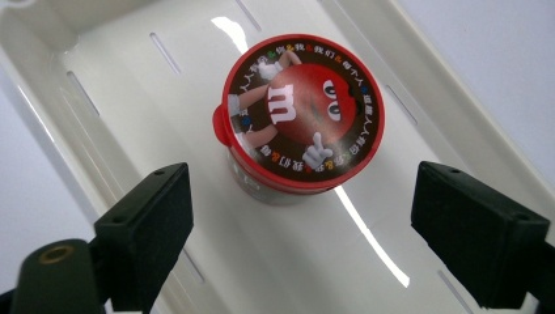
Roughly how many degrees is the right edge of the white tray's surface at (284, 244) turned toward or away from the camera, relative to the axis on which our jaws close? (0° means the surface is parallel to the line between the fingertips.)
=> 9 deg away
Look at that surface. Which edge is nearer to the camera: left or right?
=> left
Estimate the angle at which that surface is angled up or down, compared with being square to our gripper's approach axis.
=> 30 deg up
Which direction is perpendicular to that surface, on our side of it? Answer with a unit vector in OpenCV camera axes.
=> x=0.17, y=-0.21, z=-0.96
